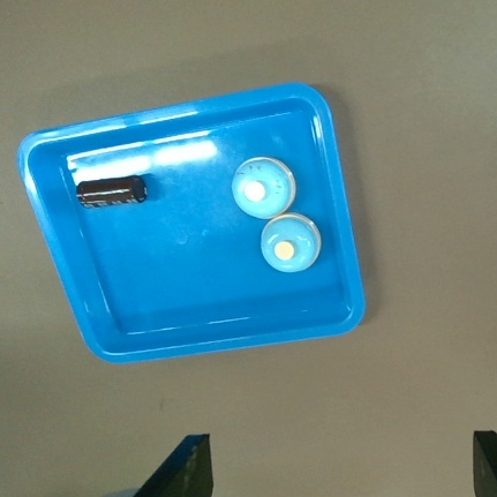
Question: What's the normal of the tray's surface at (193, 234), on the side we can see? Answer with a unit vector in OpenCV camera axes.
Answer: [-0.30, 0.24, -0.92]

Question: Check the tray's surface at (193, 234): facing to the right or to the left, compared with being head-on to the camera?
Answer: To the left

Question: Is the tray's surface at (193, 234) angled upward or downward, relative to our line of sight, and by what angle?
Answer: 14° downward

